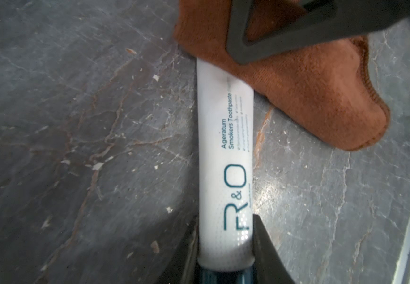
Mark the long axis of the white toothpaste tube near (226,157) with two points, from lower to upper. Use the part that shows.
(223,271) and (228,58)
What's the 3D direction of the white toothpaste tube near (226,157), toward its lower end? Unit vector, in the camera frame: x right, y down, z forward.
[-0.08, 0.92, -0.39]
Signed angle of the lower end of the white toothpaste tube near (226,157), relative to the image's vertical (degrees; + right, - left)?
-1
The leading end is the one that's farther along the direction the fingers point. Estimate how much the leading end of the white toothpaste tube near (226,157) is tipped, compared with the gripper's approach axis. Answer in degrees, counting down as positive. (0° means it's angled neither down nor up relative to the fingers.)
-38
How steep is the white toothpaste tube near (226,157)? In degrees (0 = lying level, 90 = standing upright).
9°
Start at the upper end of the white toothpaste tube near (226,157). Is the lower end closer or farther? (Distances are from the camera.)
closer
